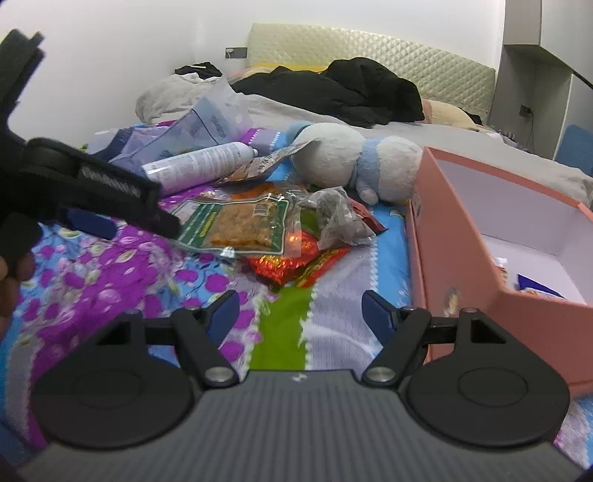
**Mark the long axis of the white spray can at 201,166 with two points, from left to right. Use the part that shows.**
146,184 and 256,150

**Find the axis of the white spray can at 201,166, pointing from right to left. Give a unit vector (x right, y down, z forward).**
x=-0.65, y=0.41, z=-0.64

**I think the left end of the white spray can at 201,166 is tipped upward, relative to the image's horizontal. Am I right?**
no

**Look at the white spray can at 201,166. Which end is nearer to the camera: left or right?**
the left end

